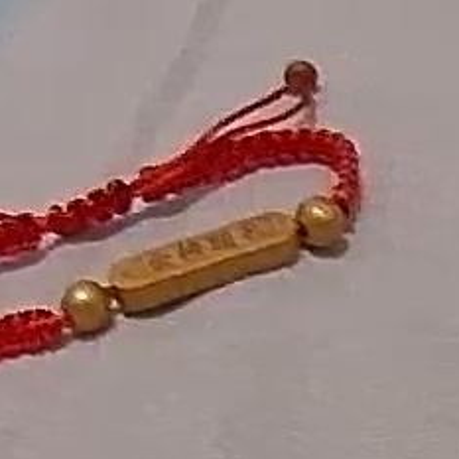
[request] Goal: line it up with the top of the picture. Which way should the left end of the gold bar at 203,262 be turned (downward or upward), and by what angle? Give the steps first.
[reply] Ends: left 109,296; right 298,231
Result: turn it up by 19°
